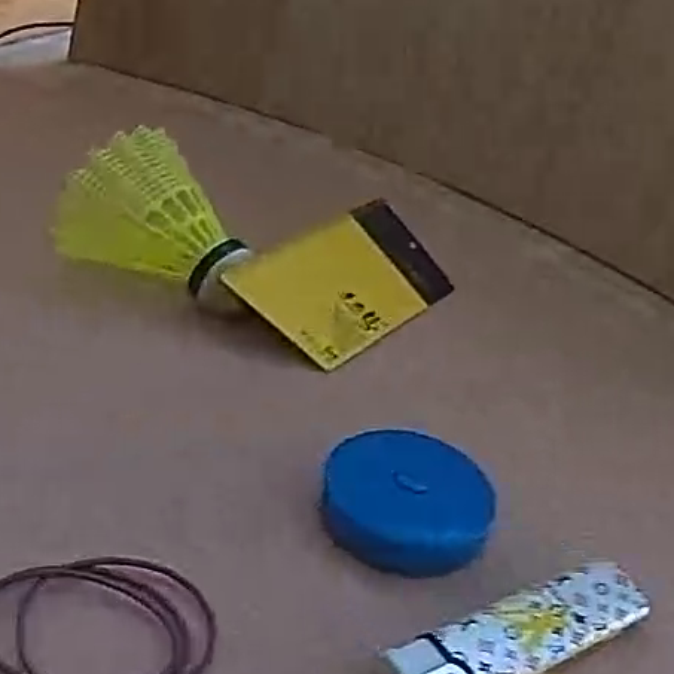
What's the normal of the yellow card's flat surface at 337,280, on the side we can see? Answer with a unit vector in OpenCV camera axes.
x=0.52, y=-0.51, z=-0.69
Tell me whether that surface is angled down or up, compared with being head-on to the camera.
Up.
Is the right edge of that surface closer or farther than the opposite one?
Farther.
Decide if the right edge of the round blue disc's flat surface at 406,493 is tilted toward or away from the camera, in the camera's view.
Away.
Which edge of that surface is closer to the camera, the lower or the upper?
Lower.
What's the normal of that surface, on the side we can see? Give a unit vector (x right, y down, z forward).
x=0.15, y=-0.83, z=-0.54
